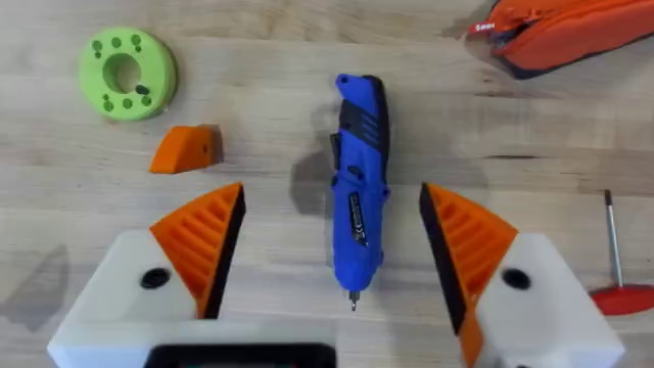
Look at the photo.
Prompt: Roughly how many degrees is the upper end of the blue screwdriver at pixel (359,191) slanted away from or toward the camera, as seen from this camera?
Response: toward by 6°

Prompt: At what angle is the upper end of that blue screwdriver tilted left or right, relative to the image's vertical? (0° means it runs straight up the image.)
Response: right by 3°

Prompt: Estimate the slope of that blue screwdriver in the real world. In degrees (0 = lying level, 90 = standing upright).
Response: 3°

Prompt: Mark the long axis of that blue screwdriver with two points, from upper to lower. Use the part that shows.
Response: (364,75) and (353,310)

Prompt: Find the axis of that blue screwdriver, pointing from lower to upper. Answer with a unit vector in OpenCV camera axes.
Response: (0.04, -1.00, -0.08)

